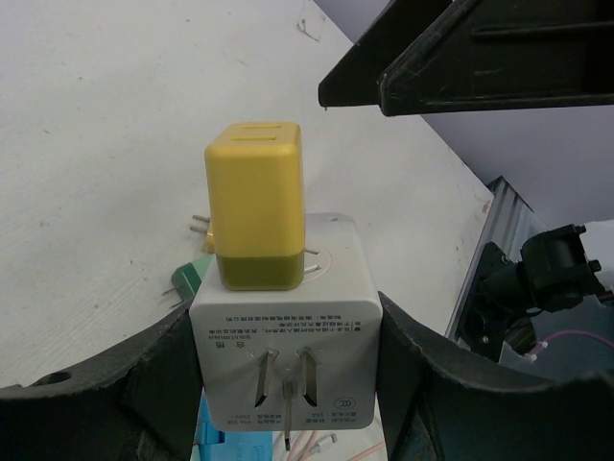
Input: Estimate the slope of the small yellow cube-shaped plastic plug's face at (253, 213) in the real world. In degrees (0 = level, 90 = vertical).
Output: 58 deg
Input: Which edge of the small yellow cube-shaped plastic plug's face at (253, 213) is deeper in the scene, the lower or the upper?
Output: the lower edge
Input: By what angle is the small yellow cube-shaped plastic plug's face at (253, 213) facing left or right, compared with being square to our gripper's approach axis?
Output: 1 deg right
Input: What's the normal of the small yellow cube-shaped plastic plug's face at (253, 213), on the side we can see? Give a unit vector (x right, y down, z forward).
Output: [0.01, 0.40, -0.92]
